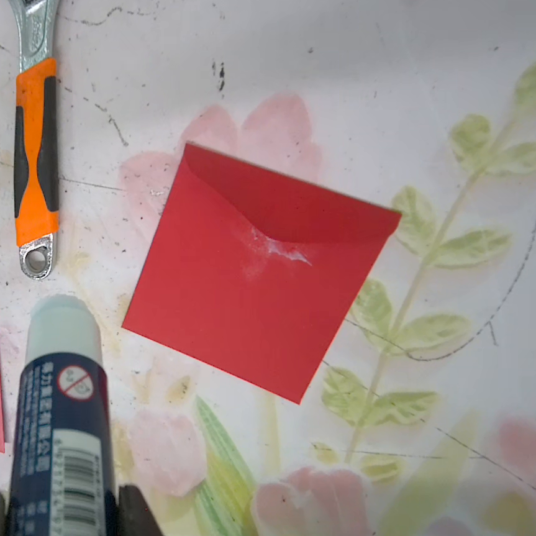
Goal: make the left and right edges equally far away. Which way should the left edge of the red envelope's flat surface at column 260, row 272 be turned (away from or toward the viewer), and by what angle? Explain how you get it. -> Normal (right, down, forward): (0.14, 0.23, -0.96)
Result: turn it away from the viewer by 8°
